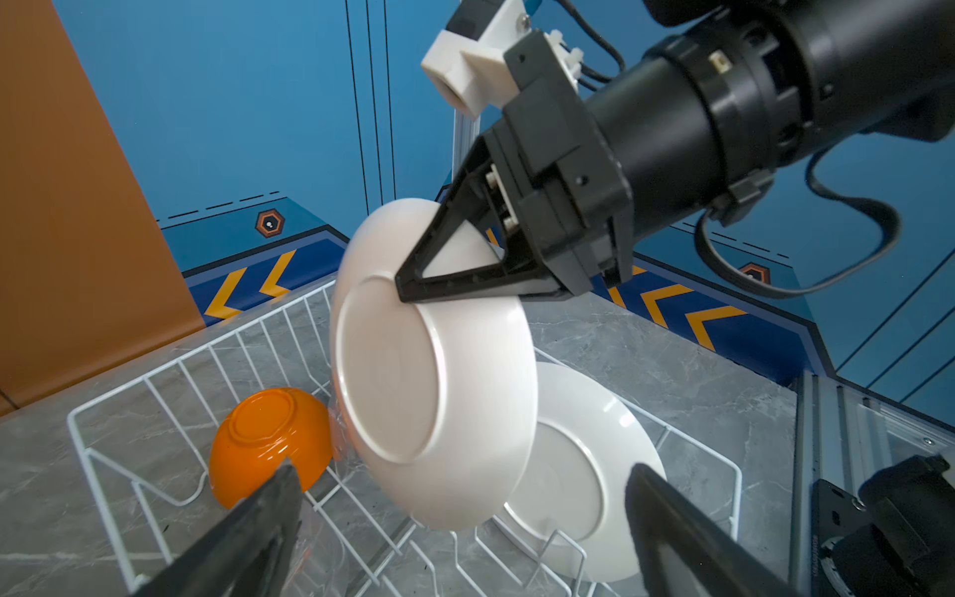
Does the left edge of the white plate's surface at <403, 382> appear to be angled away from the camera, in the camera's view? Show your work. Normal (right, down, forward): (-0.60, 0.06, -0.80)
Result: yep
